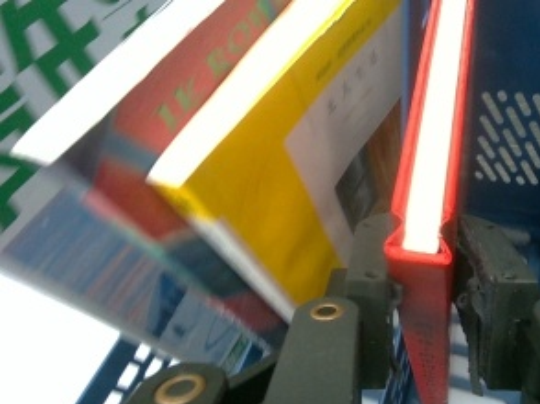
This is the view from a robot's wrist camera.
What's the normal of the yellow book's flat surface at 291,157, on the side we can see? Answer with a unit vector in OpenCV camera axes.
(0.73, 0.28, -0.62)

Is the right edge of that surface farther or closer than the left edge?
Farther.

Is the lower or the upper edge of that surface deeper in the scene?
Lower.

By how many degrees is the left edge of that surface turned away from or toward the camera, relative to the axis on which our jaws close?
61 degrees toward.

